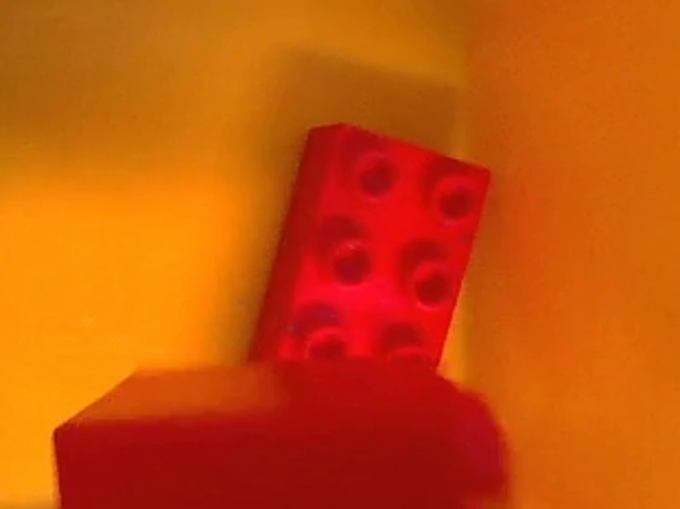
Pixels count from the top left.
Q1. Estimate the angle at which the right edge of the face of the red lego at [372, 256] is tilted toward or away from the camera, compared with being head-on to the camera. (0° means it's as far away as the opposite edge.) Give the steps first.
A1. Normal (right, down, forward): [0.27, 0.12, -0.96]
Result: 18° away from the camera.

